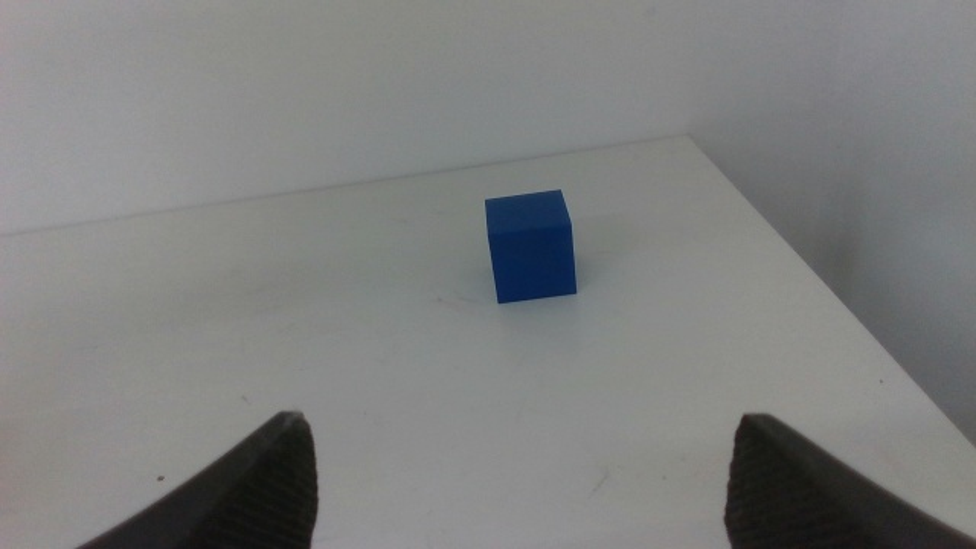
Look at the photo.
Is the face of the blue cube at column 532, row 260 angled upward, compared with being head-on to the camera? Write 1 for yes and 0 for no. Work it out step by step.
Normal (right, down, forward): x=0.06, y=0.58, z=-0.81
Result: 0
